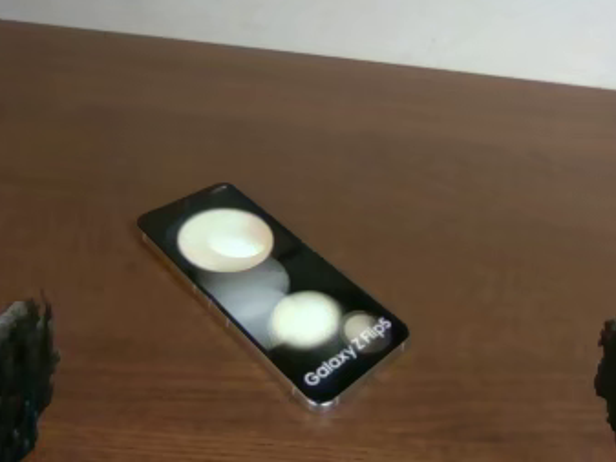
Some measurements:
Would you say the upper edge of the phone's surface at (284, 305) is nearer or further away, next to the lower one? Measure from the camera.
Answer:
further away
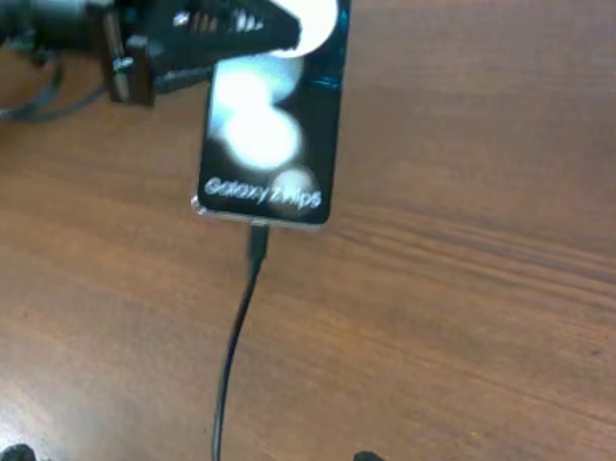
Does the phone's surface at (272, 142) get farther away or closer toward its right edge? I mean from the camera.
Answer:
farther away
